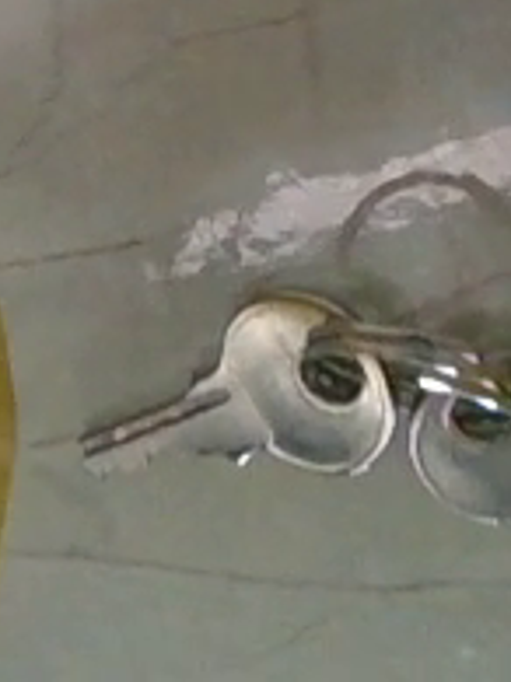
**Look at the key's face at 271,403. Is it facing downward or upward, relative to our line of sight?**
downward

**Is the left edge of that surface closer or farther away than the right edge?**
farther away

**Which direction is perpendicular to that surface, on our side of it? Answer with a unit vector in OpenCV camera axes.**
x=-0.29, y=0.67, z=-0.68

